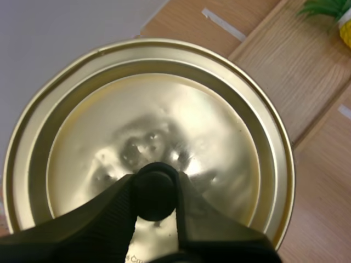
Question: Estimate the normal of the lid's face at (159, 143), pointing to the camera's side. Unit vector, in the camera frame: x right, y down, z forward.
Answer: (0.04, 0.01, -1.00)

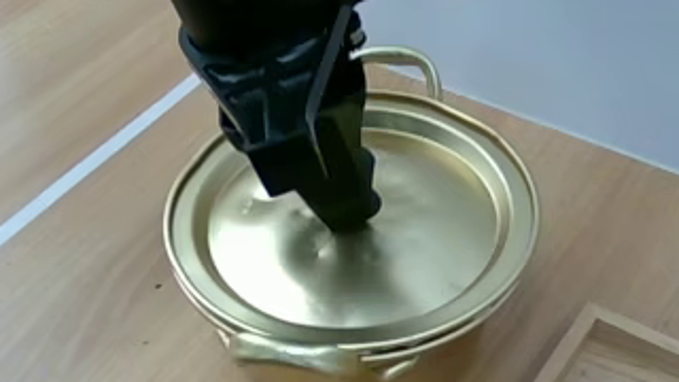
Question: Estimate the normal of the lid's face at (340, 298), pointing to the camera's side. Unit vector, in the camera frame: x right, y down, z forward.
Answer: (-0.07, -0.76, -0.64)

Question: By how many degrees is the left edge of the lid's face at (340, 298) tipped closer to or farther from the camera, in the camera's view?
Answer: Farther from the camera by 6°.

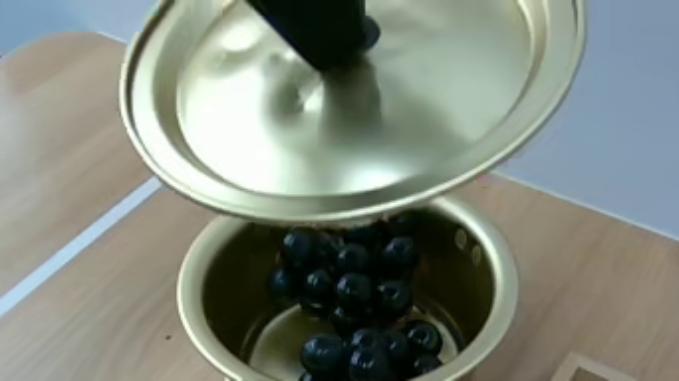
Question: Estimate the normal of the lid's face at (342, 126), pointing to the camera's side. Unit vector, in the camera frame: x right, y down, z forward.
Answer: (-0.18, -0.67, -0.72)

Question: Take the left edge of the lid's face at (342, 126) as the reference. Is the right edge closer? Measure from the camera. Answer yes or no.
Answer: Yes.

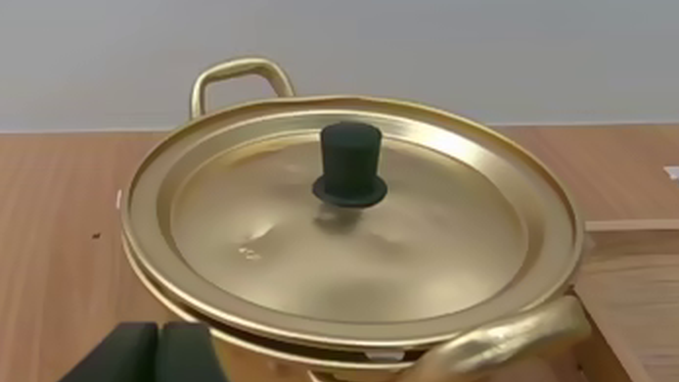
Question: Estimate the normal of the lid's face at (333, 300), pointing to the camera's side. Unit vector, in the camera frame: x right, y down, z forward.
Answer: (0.05, -0.85, -0.53)

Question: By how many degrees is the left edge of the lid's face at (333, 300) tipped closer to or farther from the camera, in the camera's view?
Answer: Closer to the camera by 5°.

